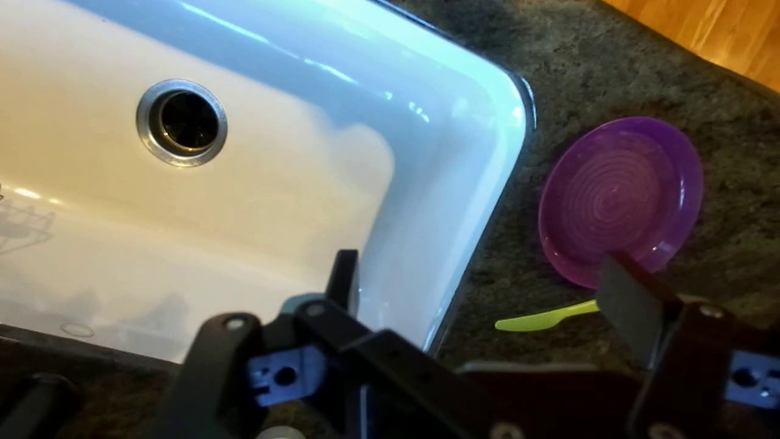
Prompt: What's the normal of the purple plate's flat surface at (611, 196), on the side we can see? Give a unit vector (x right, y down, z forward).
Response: [0.15, 0.30, -0.94]

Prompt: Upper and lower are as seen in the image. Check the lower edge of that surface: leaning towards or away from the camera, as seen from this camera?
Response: away

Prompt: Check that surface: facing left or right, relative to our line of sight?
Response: right

